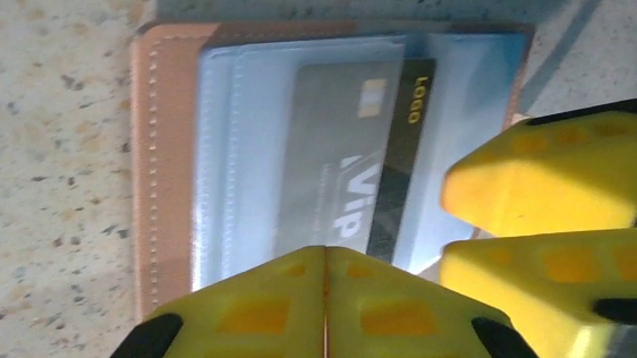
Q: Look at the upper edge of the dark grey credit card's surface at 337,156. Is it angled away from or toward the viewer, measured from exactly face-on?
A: Toward the viewer
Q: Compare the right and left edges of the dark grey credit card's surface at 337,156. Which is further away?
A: The right edge
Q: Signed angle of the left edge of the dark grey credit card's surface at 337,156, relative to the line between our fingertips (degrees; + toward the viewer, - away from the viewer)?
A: 37
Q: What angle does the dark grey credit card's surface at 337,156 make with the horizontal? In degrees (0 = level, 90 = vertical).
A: 3°
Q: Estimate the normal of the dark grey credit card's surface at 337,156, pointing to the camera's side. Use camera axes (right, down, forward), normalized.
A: (0.59, 0.42, -0.69)
